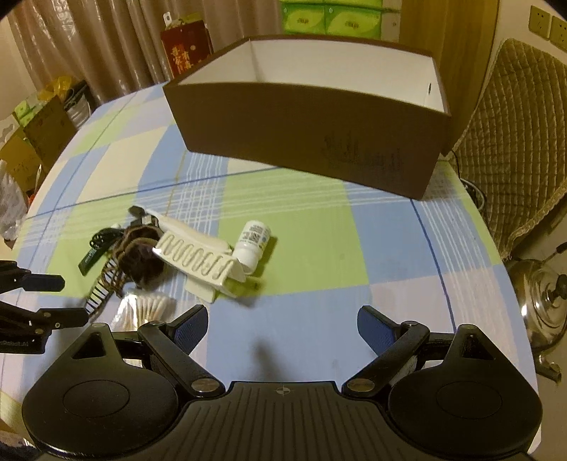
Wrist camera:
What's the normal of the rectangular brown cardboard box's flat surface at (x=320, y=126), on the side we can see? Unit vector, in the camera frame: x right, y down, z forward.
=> [-0.40, 0.79, -0.46]
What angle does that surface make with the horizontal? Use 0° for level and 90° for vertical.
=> 87 deg
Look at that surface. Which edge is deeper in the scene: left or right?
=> Left
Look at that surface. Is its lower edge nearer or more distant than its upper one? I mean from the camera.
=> More distant
